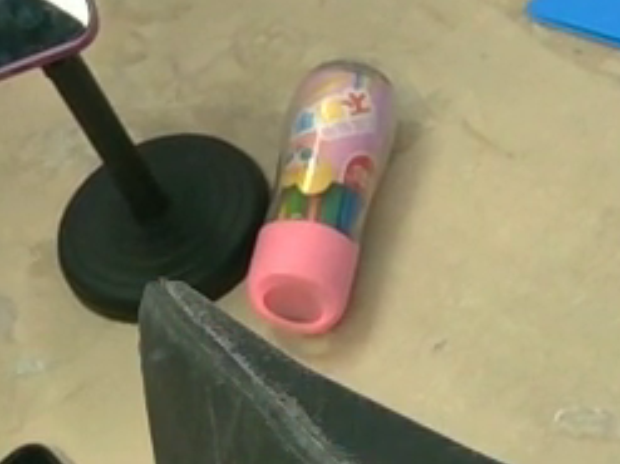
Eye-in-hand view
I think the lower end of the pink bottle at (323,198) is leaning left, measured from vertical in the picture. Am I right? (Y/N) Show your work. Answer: Ends: lower (289,331); upper (358,62)
Result: Y
